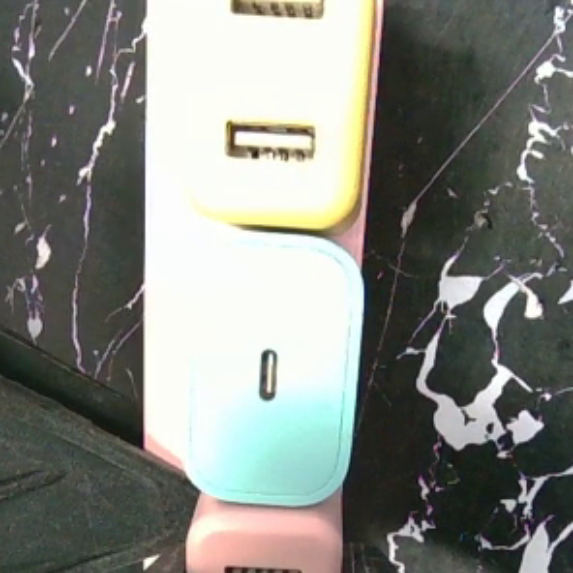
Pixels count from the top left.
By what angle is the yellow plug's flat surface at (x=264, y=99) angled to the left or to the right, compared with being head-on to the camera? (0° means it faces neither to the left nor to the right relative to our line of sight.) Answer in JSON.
{"direction": "left", "degrees": 2}
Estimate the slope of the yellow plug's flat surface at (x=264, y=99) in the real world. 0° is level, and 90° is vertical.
29 deg
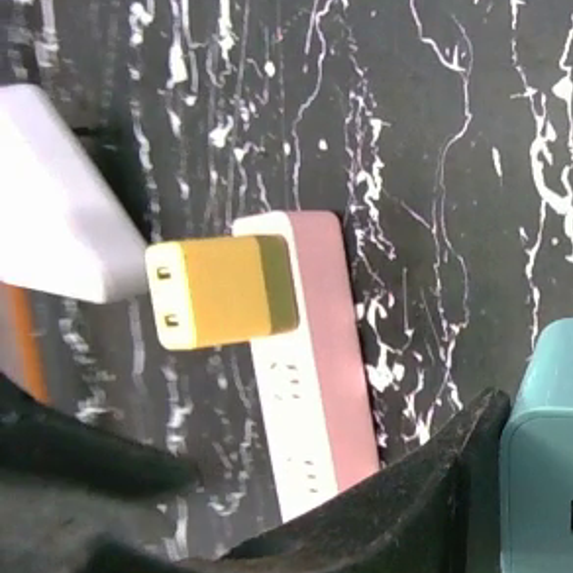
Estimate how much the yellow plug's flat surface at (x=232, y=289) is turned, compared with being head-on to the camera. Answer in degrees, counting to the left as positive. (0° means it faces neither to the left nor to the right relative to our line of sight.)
-25
